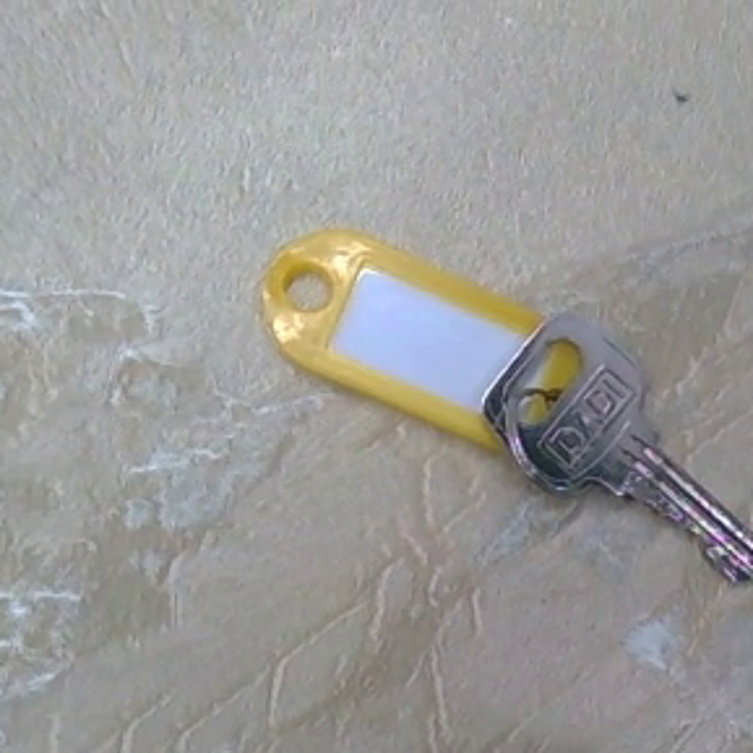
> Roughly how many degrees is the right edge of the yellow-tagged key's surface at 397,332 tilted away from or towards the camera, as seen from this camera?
3 degrees away
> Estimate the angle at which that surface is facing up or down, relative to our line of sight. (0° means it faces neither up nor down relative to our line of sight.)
19 degrees up
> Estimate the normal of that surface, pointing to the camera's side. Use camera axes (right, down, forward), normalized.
(0.02, -0.29, -0.96)
